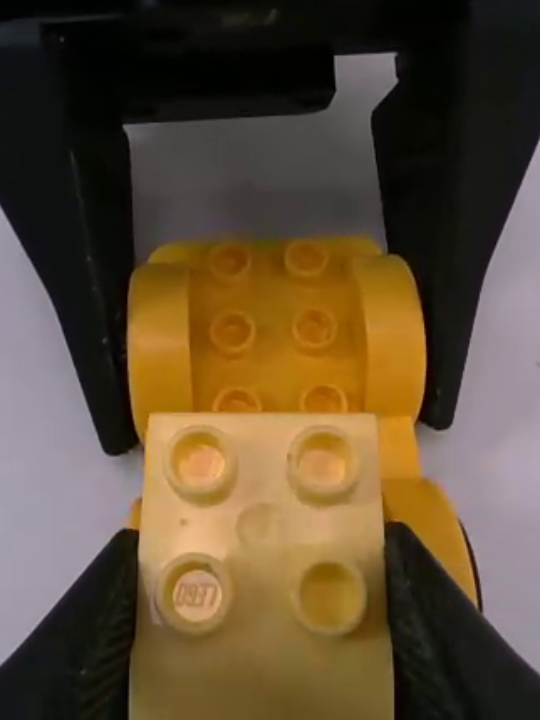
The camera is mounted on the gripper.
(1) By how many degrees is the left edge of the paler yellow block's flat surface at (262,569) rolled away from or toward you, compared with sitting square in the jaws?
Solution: away by 2°
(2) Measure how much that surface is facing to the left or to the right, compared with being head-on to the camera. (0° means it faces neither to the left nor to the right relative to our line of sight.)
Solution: left by 2°
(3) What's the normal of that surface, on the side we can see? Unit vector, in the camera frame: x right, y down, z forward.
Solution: (-0.02, -0.32, -0.95)
